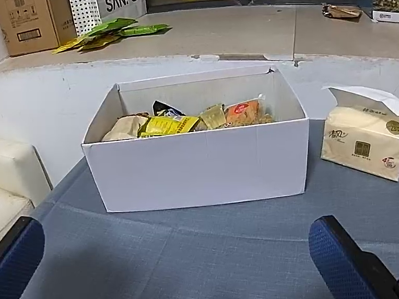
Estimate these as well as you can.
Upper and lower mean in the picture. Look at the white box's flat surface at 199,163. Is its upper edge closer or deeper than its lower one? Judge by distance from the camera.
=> Closer
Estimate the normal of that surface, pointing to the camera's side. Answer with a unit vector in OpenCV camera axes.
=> [0.02, 0.55, -0.83]
